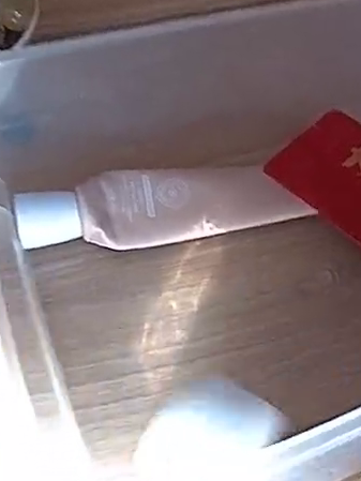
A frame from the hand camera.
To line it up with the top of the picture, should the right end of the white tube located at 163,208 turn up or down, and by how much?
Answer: turn it down by 6°
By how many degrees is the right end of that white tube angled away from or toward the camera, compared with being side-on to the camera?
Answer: away by 11°
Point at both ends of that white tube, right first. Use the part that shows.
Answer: 311,190 and 15,222
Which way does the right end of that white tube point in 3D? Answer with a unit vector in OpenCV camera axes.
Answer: [0.97, -0.12, 0.20]
